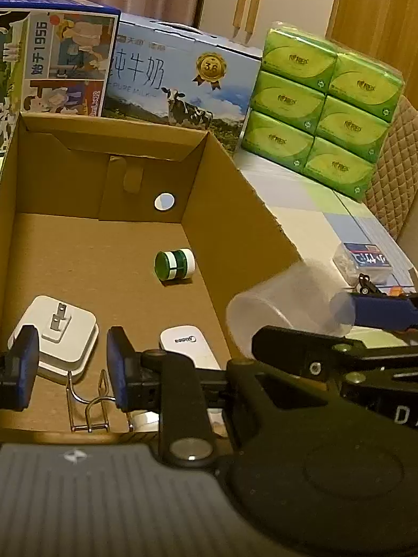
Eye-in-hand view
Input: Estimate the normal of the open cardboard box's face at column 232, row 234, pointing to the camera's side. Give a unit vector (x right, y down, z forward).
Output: x=-0.90, y=-0.03, z=-0.44
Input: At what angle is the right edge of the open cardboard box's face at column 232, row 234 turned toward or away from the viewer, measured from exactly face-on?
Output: 61° toward the viewer
